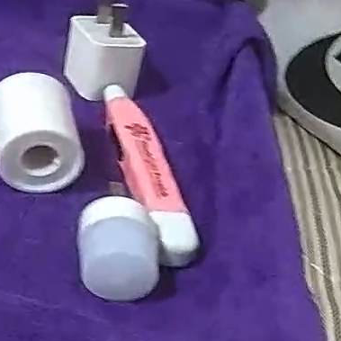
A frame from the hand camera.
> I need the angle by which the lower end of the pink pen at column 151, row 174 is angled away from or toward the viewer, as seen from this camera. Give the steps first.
Ends: lower column 187, row 264; upper column 109, row 86
Axis, upper to lower (right, down, forward): x=0.31, y=0.66, z=-0.68
Result: 45 deg toward
